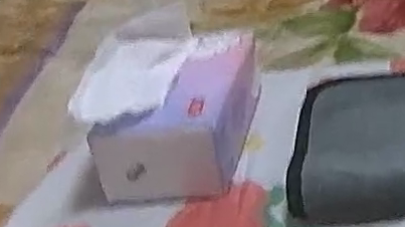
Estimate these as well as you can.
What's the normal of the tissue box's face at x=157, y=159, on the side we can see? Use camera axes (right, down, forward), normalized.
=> (-0.22, 0.45, -0.86)
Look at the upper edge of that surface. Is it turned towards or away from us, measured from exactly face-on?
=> towards us
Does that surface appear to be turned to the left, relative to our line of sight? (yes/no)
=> yes
